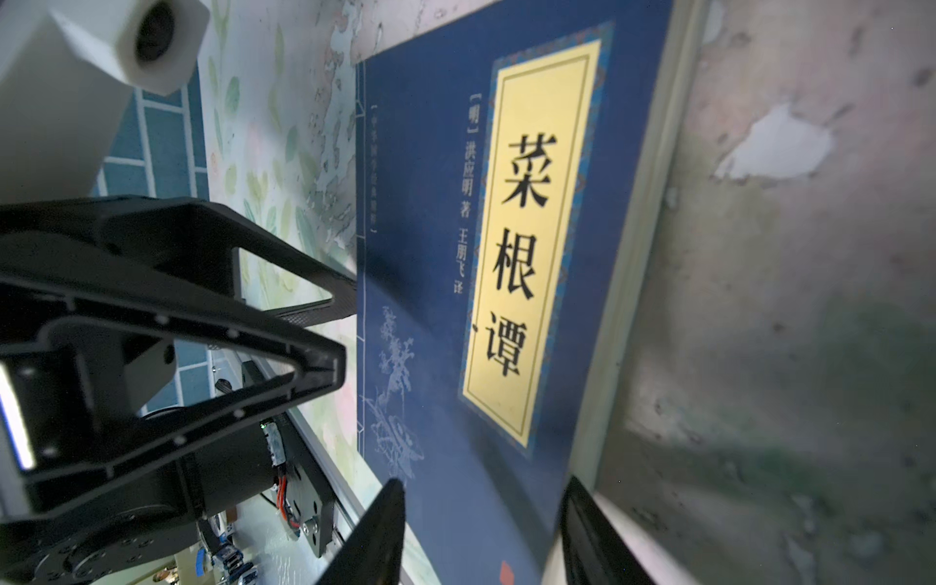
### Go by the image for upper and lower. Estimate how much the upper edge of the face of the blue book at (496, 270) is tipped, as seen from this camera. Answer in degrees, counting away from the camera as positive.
-1

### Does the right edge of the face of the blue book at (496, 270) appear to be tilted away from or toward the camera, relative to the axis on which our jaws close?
Toward.

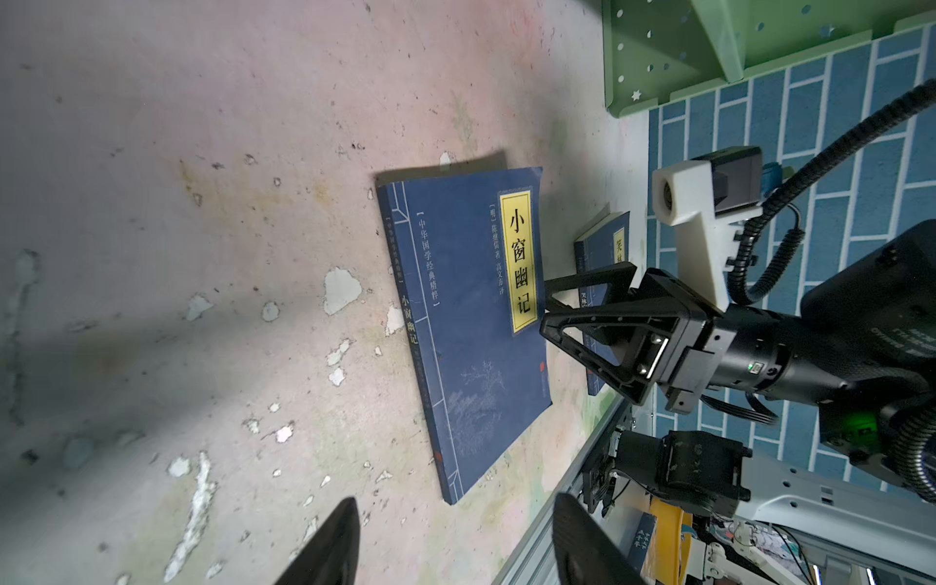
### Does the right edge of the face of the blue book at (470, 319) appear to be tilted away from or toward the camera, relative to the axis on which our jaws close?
Away.

